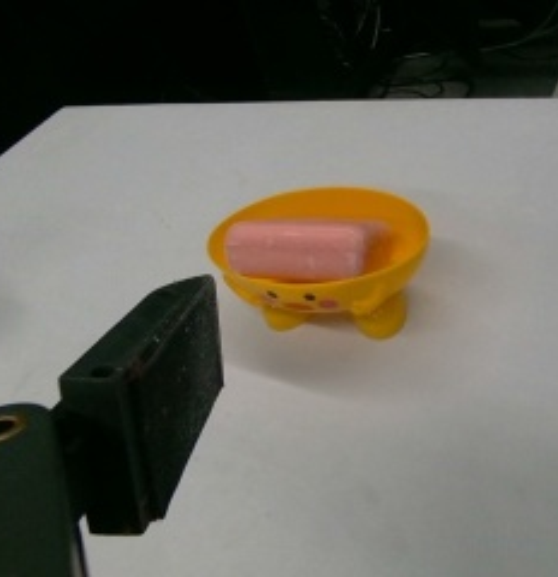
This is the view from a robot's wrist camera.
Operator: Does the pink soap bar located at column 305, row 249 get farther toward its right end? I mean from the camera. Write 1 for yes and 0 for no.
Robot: 0
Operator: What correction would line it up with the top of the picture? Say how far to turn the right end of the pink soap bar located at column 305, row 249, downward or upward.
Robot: turn it 2 degrees down
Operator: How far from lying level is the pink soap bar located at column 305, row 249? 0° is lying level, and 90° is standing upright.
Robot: 0 degrees
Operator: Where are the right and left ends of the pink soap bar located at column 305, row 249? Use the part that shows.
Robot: column 384, row 246 and column 225, row 251
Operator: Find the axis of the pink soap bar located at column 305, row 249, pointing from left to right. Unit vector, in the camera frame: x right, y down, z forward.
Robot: (0.89, 0.00, -0.46)
